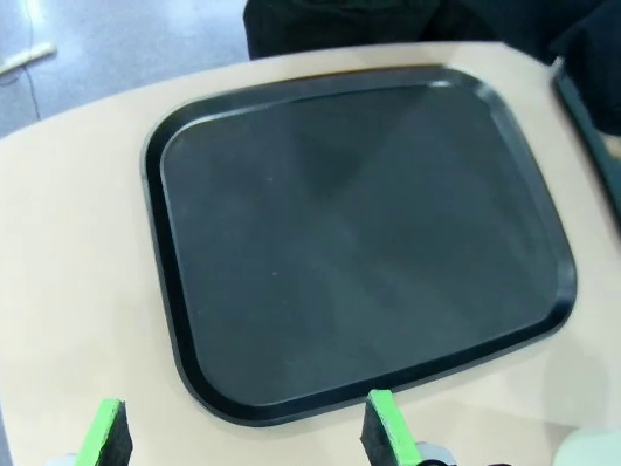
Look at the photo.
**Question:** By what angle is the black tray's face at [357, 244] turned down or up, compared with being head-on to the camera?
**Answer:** 19 deg up.

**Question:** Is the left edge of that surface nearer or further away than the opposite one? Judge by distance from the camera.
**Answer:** Nearer.

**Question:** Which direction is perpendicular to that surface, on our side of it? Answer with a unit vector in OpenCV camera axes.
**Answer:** (0.11, -0.34, -0.93)

